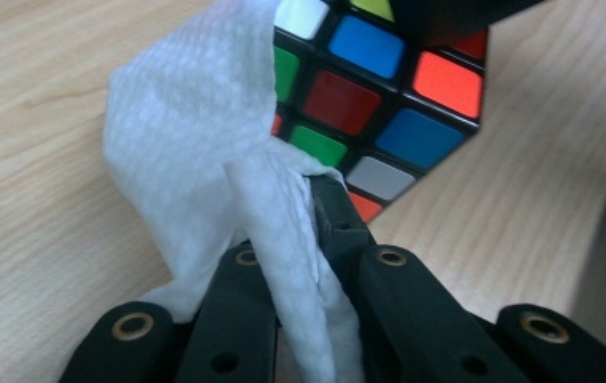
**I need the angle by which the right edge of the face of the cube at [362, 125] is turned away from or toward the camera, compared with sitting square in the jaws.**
Toward by 27 degrees

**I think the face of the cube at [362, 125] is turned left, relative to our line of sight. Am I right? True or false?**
True

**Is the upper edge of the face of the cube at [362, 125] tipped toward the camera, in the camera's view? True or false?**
True

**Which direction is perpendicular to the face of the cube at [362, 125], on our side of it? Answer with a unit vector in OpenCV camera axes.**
x=-0.40, y=0.77, z=-0.50

